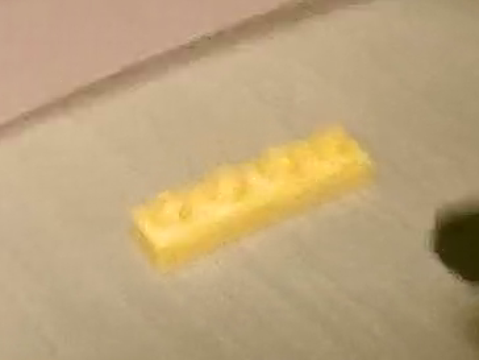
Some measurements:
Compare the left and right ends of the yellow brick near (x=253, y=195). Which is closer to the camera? the left end
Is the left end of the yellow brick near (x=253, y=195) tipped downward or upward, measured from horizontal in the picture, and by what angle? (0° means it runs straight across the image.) downward by 23°
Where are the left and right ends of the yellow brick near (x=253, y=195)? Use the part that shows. (x=141, y=244) and (x=365, y=148)
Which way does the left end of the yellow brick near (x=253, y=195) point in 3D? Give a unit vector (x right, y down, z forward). (-0.86, 0.36, -0.35)
